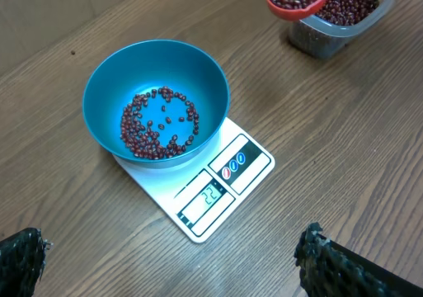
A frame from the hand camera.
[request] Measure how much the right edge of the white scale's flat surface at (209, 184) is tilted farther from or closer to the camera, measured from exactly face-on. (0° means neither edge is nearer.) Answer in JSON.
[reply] {"direction": "farther", "degrees": 8}
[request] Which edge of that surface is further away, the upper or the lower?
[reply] The upper edge
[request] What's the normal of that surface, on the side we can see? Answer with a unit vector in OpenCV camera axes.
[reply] (0.14, -0.36, -0.92)
